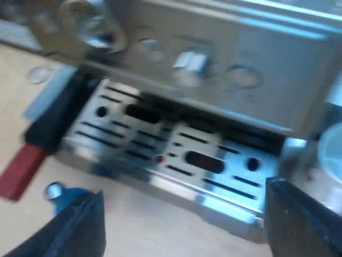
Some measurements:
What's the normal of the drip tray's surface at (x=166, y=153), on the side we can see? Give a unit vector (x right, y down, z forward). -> (-0.14, -0.49, -0.86)
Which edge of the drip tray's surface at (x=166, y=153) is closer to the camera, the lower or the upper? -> the lower edge
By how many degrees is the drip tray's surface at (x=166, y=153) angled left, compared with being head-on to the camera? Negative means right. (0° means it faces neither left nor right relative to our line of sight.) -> 10
